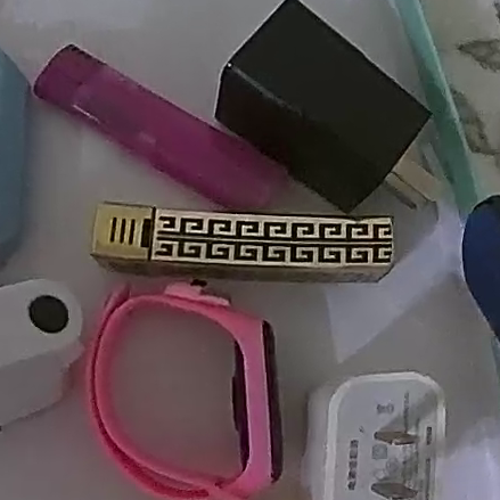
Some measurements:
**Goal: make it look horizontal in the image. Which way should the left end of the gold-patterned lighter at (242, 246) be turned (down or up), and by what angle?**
Turn it down by 3 deg

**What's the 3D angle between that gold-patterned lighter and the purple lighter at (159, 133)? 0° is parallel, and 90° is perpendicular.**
28 deg

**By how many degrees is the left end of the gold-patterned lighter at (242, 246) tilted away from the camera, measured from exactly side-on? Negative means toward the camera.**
-1

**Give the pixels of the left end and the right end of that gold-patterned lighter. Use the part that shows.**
(92, 234) and (393, 250)

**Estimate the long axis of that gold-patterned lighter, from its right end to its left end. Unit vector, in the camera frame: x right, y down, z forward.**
[-1.00, -0.06, -0.03]

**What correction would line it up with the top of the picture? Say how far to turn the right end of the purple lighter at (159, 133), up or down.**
Turn it up by 31 deg

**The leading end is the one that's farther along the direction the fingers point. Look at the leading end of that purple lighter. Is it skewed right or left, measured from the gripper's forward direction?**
Left

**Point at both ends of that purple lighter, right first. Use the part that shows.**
(275, 200) and (45, 63)

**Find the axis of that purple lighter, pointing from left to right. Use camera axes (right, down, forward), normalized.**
[0.86, 0.51, -0.05]

